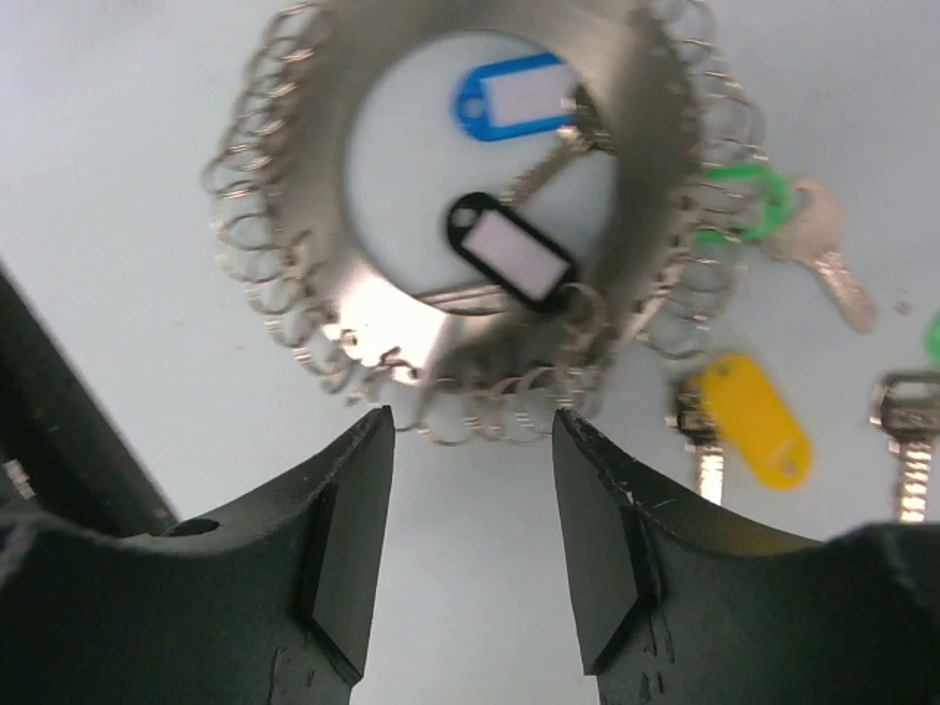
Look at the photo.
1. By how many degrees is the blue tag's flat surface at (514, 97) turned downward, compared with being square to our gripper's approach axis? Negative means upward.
-43
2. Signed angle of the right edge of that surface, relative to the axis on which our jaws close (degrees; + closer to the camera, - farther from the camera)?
1
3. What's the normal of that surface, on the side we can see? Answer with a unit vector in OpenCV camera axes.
[-0.04, 0.12, -0.99]
